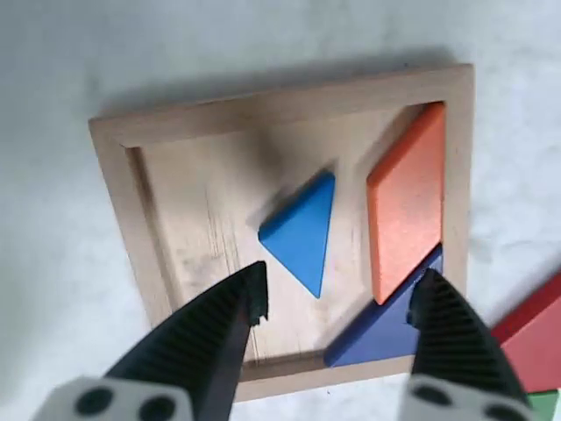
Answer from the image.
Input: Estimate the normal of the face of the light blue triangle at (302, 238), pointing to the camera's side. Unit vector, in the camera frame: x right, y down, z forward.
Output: [0.15, 0.40, -0.91]
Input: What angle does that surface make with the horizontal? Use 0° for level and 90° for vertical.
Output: 4 degrees
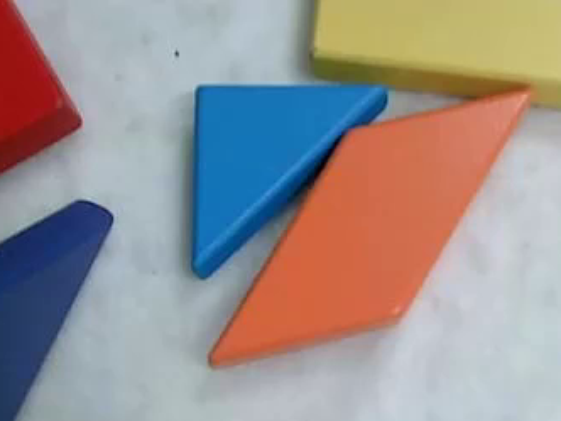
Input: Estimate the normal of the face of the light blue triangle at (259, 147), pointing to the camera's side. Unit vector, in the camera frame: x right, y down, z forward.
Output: [-0.16, -0.35, -0.93]
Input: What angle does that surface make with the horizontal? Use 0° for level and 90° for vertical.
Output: 2 degrees
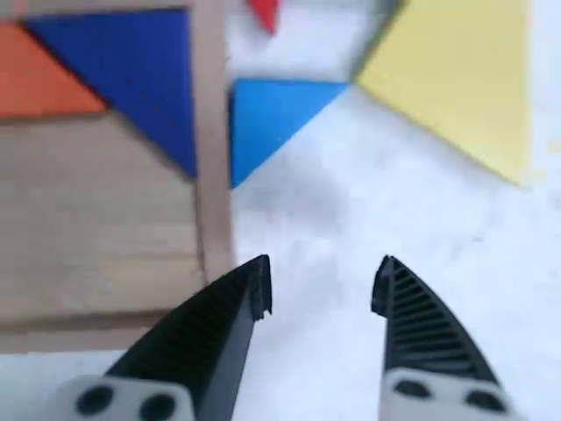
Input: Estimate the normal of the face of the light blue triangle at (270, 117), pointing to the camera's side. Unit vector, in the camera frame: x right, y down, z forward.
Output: [0.02, 0.35, -0.94]
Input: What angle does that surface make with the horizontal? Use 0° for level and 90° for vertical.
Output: 3 degrees
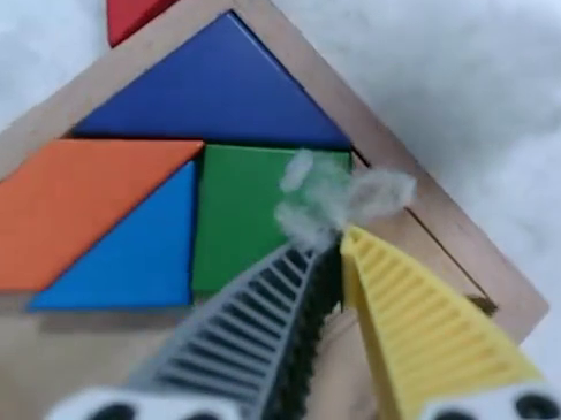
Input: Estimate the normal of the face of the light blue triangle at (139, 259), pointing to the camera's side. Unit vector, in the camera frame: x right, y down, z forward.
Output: [-0.07, -0.09, -0.99]
